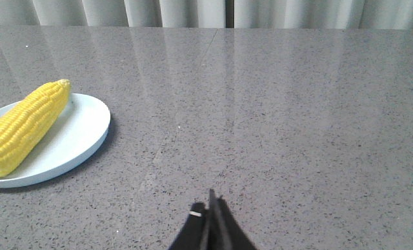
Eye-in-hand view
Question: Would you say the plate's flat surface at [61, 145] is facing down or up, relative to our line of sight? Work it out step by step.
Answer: Normal (right, down, forward): [-0.07, -0.83, -0.56]
Result: up

